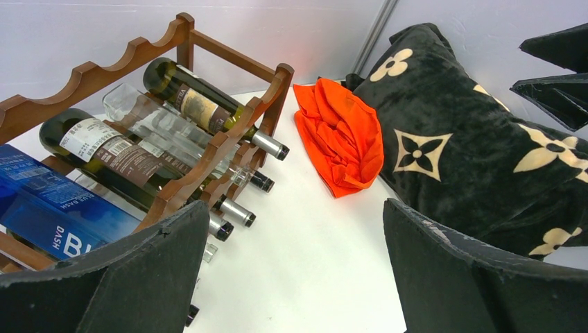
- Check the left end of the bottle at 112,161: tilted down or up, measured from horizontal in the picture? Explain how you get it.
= Ends: left 48,118; right 166,196
Result: Up
